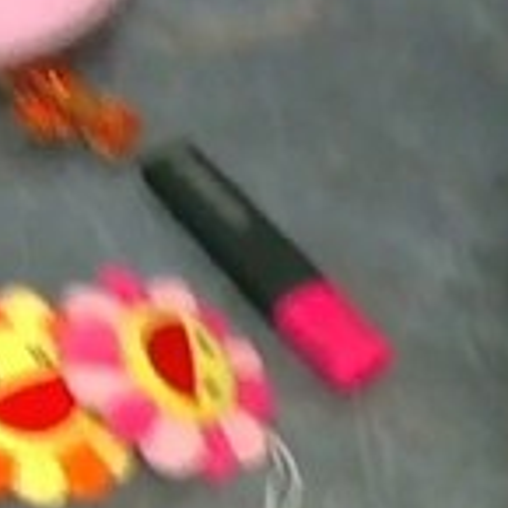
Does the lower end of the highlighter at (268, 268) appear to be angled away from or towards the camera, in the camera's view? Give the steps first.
Ends: lower (372, 379); upper (155, 147)
Axis, upper to lower (right, down, forward): (0.60, 0.65, -0.46)
Result: towards

